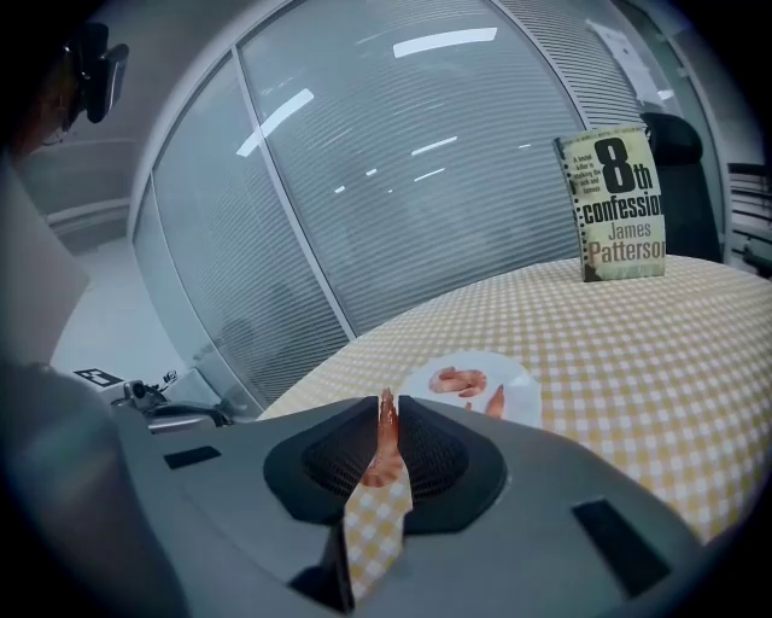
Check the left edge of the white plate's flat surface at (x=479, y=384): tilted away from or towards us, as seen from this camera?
Away.
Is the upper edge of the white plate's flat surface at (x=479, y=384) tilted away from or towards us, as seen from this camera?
Away.
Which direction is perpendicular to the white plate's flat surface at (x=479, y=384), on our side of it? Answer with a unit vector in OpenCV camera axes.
[-0.42, -0.84, -0.34]
